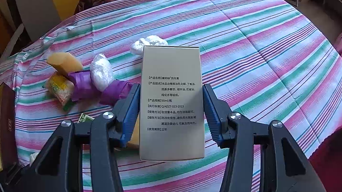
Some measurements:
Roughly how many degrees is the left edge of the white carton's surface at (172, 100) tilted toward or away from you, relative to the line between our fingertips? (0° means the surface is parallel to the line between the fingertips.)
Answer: toward by 1°
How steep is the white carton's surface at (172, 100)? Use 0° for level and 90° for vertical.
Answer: 16°
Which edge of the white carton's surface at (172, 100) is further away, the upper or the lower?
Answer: upper
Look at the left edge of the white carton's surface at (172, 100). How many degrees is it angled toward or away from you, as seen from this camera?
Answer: toward by 1°
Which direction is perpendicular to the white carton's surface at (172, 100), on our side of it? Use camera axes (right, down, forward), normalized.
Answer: x=0.02, y=-0.18, z=-0.98
